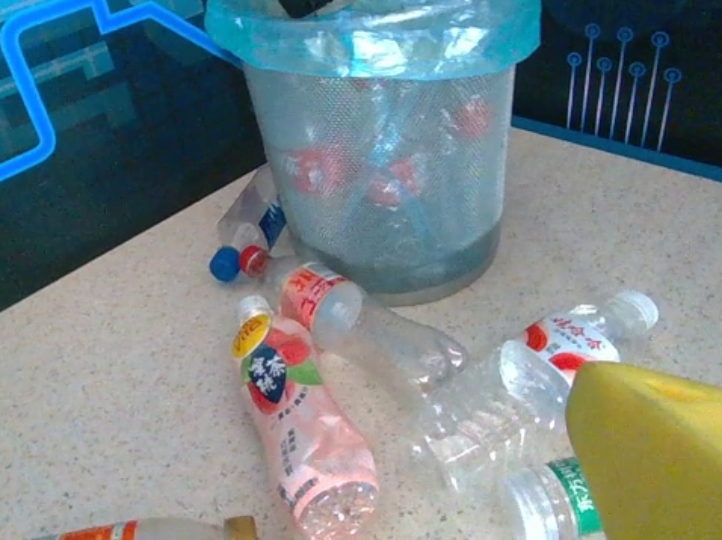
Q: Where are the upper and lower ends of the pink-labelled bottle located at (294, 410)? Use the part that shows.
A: (245, 298) and (350, 537)
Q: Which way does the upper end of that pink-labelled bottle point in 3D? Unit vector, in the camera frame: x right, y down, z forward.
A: (-0.42, -0.57, 0.70)
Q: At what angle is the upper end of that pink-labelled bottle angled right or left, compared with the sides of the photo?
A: left by 24 degrees
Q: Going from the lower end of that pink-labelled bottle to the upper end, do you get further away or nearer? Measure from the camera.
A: further away
